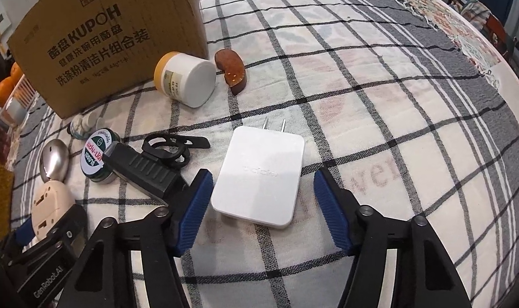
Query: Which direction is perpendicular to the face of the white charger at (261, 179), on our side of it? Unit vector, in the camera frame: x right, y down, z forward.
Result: (-0.09, -0.42, -0.90)
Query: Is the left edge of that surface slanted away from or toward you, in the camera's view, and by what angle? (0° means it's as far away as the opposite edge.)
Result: 5° away from me.
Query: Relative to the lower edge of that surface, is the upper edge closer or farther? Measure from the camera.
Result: Farther.
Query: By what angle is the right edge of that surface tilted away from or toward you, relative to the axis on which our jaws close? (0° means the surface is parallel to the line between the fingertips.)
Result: 5° toward me.
